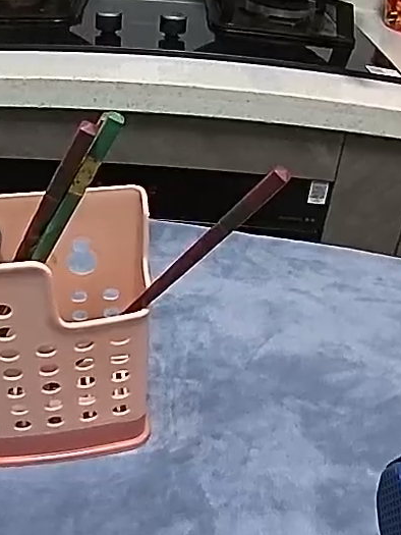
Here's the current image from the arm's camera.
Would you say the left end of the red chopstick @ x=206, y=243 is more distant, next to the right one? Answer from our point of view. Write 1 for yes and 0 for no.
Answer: 1
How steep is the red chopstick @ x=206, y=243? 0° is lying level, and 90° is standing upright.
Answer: 56°
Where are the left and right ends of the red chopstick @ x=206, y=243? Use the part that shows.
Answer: x=125, y=315 and x=287, y=170
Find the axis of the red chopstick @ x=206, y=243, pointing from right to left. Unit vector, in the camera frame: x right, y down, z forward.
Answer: (-0.57, 0.48, 0.67)
